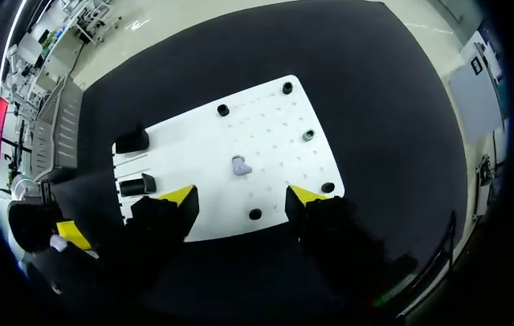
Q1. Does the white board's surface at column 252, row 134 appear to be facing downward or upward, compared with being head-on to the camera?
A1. Upward

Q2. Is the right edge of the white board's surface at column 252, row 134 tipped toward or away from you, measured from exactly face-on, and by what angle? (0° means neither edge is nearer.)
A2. 6° toward me

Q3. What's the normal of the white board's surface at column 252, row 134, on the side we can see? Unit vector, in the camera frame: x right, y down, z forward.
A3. [-0.08, -0.10, -0.99]

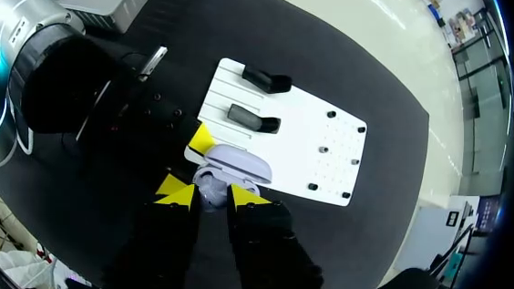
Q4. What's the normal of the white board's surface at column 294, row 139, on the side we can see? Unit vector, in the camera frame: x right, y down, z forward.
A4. [0.28, -0.03, -0.96]

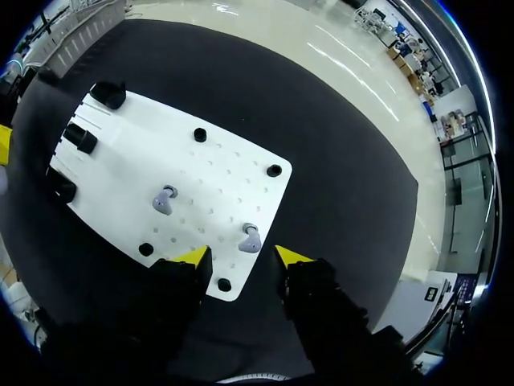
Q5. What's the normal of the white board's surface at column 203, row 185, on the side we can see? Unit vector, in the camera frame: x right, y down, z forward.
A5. [0.27, -0.11, -0.96]

